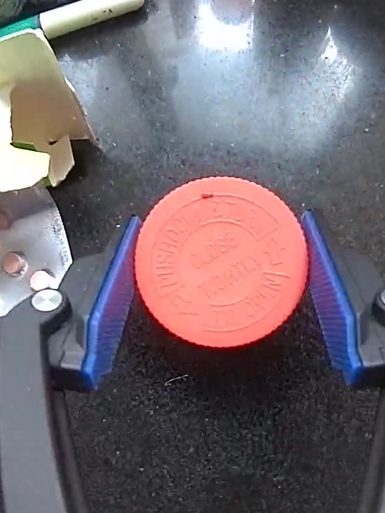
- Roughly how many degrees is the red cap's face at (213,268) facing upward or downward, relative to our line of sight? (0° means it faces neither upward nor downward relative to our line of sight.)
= 2 degrees up
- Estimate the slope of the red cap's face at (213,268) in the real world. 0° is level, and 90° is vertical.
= 1 degree
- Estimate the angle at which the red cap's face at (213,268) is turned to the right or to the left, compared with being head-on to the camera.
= 2 degrees left
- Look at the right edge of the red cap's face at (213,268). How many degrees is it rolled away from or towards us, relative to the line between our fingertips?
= 1 degree towards
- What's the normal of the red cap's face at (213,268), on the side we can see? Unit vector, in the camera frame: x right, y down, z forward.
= (-0.09, -0.07, -0.99)
